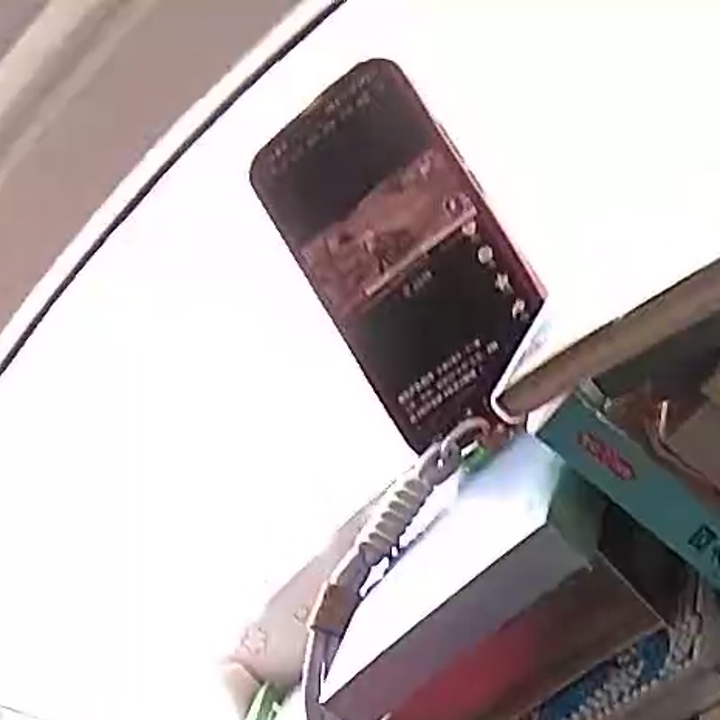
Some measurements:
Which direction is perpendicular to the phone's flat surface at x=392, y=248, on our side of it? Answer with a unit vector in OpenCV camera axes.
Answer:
[-0.49, 0.11, -0.86]
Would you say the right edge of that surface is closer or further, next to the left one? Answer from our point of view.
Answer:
Closer
